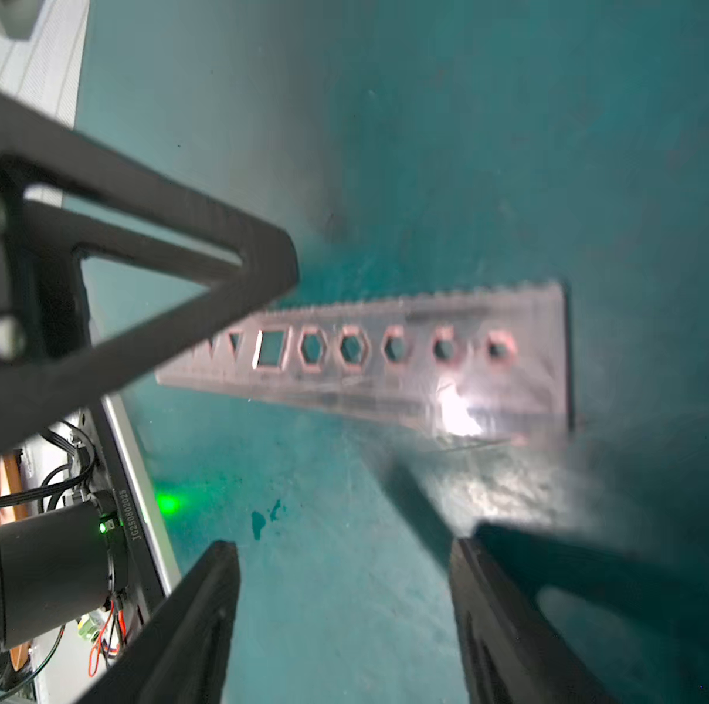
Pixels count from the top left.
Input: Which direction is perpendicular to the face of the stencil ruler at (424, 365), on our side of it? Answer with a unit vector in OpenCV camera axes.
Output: [-0.64, 0.03, -0.77]
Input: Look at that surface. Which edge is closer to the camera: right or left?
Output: Right.
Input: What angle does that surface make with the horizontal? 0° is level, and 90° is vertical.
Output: 0 degrees.
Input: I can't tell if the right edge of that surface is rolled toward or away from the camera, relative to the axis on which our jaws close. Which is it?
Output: Toward.
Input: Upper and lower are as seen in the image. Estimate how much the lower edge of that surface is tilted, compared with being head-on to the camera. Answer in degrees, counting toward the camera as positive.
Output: -4
